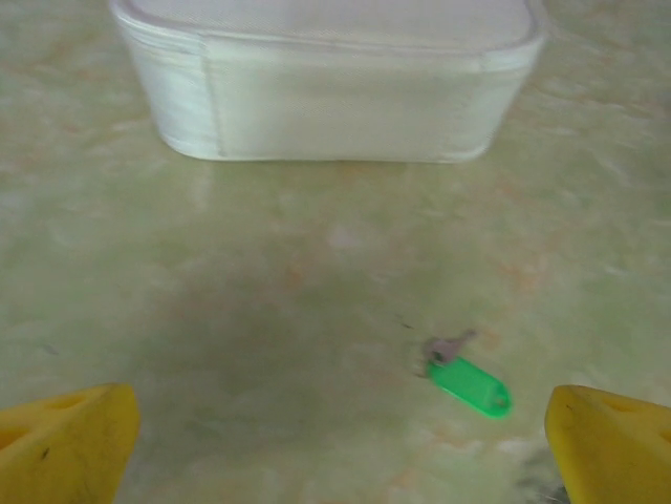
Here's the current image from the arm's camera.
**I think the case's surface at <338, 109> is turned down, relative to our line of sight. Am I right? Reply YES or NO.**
YES

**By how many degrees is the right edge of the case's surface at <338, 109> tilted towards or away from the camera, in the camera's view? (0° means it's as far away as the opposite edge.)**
away by 5 degrees

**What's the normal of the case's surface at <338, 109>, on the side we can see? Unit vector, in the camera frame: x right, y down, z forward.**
(0.07, 0.87, -0.49)

